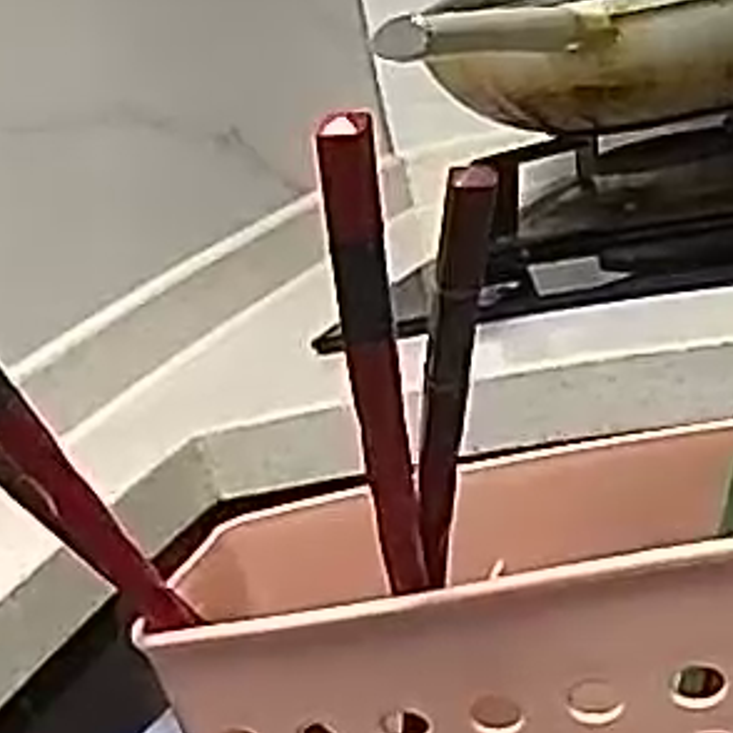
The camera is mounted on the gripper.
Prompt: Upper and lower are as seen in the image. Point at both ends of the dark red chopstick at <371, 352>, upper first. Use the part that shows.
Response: <341, 111> and <410, 594>

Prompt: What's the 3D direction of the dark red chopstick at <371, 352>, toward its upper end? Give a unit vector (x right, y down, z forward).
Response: (-0.15, -0.78, -0.61)

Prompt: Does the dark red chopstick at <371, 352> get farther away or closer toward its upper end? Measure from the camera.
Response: closer

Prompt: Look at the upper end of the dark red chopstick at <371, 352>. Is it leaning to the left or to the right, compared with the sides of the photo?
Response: left

